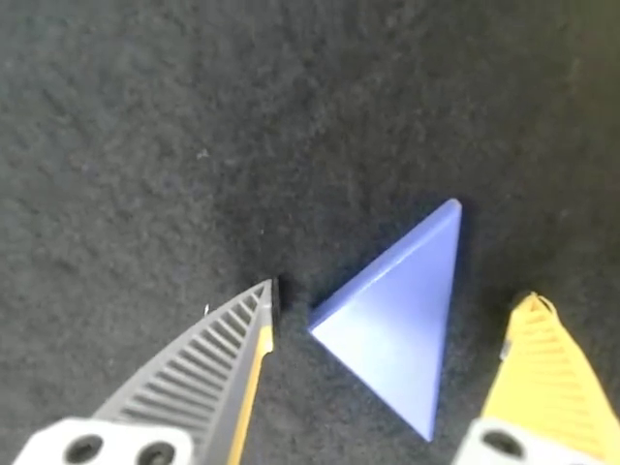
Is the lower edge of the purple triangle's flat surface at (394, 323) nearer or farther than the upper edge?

Farther.

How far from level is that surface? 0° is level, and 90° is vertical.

2°.

